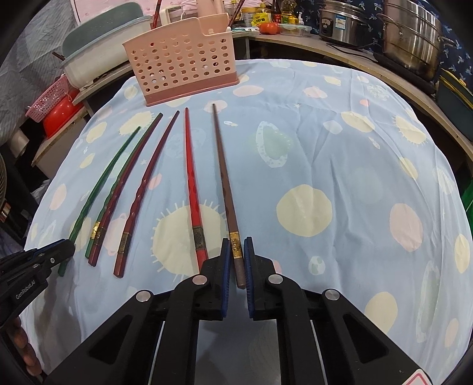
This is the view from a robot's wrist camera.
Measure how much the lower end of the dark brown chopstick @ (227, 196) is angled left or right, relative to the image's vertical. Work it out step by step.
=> Ends: lower (243, 288); upper (213, 103)
Result: Right by 9 degrees.
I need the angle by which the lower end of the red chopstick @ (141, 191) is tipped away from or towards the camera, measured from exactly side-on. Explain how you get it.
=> Ends: lower (118, 277); upper (178, 110)
Axis, upper to lower (right, down, forward): [-0.03, 0.81, -0.59]
Result: Towards the camera by 39 degrees.
